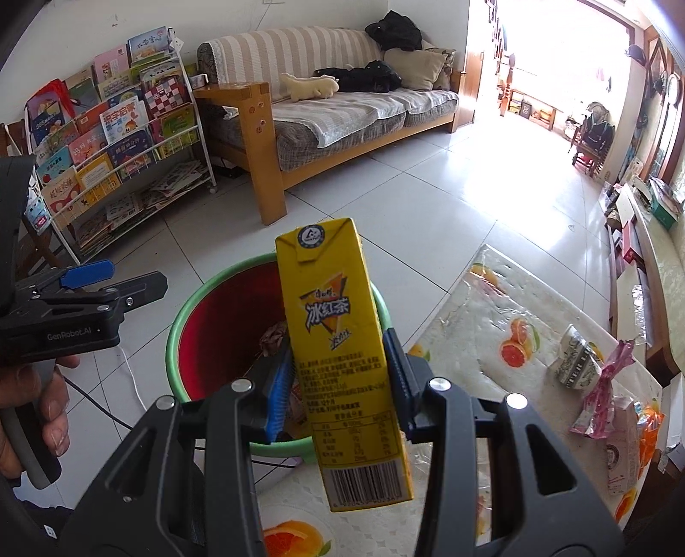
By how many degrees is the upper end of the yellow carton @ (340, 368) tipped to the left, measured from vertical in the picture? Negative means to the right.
11

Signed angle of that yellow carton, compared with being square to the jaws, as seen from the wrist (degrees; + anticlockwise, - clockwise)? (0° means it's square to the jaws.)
13

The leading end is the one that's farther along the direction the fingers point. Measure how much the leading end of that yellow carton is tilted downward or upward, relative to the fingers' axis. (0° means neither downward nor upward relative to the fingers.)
55° up

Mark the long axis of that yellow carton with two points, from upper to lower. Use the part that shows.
(314, 223) and (370, 509)

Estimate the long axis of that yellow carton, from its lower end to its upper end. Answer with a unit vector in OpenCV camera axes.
(-0.19, -0.94, 0.30)

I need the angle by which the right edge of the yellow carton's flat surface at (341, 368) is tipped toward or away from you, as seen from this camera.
8° toward

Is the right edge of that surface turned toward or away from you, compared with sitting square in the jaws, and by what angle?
9° toward

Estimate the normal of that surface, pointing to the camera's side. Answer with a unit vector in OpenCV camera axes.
(-0.14, -0.28, -0.95)

